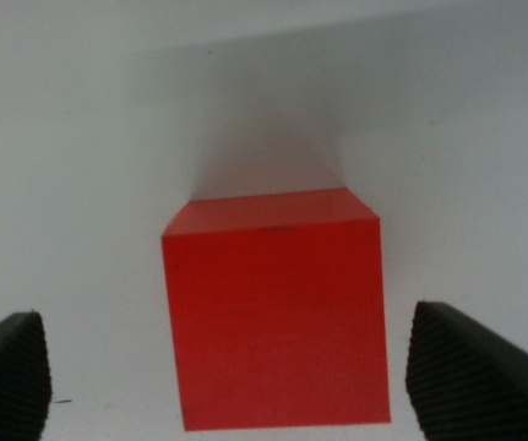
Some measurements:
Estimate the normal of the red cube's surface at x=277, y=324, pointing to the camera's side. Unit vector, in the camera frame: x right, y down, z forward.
[0.06, 0.14, -0.99]

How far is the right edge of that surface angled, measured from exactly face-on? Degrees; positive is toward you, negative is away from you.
-5

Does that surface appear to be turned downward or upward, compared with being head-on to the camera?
downward

